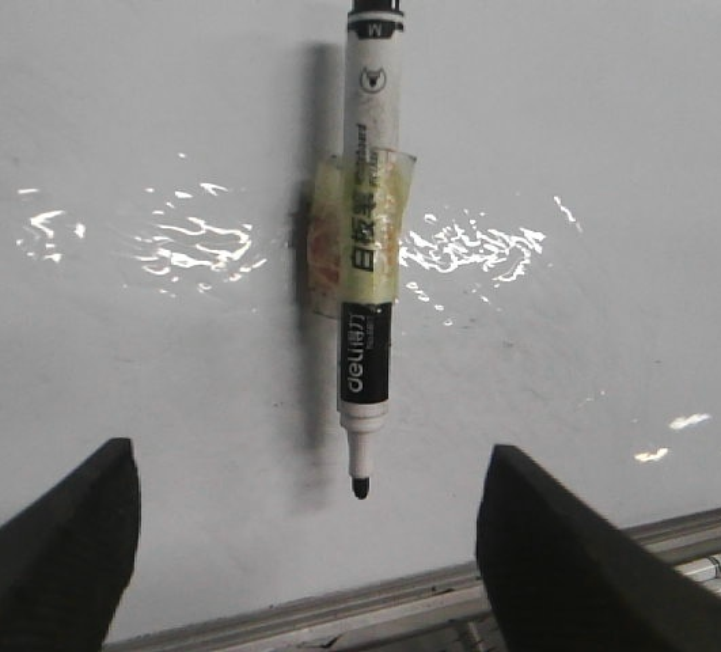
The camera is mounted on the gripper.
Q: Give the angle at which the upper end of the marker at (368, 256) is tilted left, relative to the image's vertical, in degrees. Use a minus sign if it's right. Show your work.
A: Ends: upper (378, 0); lower (359, 499)
Result: -2
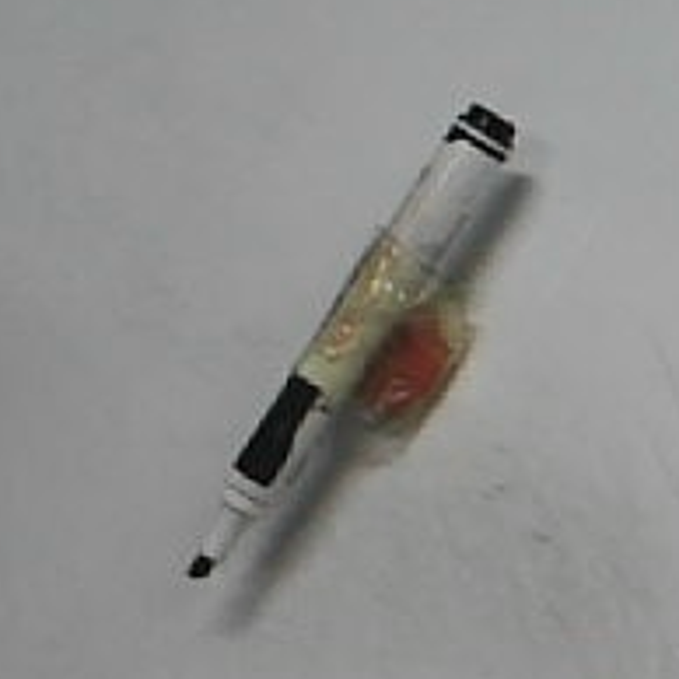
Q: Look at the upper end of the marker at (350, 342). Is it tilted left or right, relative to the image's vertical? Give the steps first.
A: Ends: upper (503, 121); lower (189, 574)
Result: right
